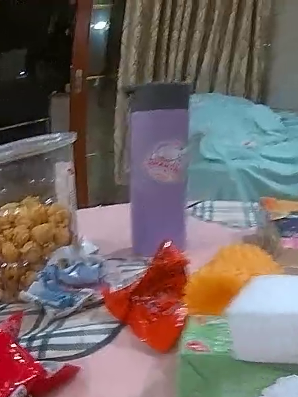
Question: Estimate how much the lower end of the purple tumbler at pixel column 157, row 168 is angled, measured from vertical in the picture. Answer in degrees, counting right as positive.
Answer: 0

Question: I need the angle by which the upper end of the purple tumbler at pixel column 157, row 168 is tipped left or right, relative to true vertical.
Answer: 2 deg left

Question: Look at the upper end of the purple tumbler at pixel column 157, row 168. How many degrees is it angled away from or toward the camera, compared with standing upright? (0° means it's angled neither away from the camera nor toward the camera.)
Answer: 2 deg away

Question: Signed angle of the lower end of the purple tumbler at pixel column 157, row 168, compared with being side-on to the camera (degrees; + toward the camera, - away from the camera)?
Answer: -5

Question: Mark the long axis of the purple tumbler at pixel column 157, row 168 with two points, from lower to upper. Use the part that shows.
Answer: column 160, row 255 and column 159, row 82

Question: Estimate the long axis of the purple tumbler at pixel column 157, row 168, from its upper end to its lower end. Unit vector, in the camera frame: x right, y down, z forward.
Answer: (0.06, 0.99, 0.15)

